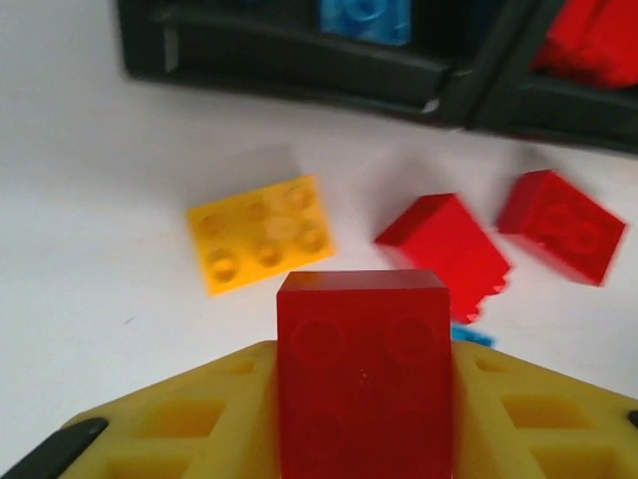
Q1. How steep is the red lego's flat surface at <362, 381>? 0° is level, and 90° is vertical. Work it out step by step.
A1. Normal (right, down, forward): x=-0.03, y=0.12, z=-0.99
Up: x=0.19, y=0.05, z=-0.98
Result: 13 deg

